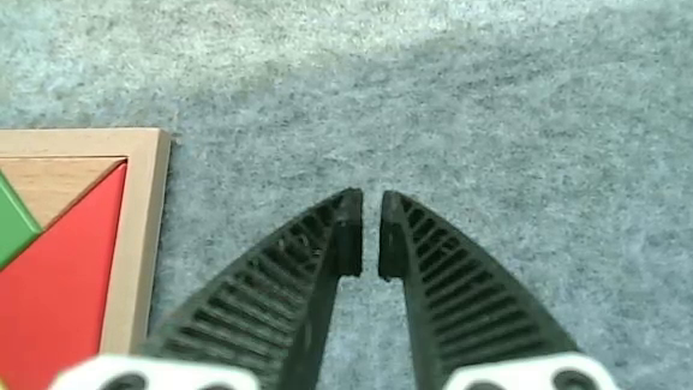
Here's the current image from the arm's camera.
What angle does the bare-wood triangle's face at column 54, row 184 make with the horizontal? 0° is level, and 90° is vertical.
2 degrees
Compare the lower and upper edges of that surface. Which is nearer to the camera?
Lower
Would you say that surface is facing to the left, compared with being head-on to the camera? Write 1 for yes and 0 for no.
1
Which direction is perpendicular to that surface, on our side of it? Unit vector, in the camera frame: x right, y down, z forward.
[-0.17, -0.15, -0.97]
